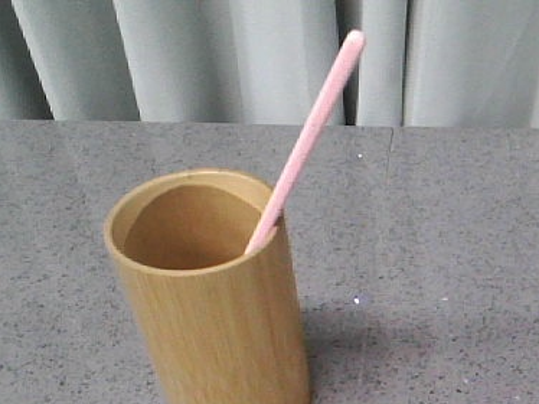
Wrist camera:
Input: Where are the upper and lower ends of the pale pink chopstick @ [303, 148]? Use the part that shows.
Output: [360, 31] and [250, 256]
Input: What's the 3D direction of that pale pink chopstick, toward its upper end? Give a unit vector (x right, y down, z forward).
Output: x=0.36, y=-0.72, z=-0.59
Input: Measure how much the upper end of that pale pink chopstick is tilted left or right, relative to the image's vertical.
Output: Right by 26°
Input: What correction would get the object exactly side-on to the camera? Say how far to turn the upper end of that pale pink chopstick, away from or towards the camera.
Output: Turn it away from the camera by 32°
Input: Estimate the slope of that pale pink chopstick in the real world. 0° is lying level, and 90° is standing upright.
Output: 62°
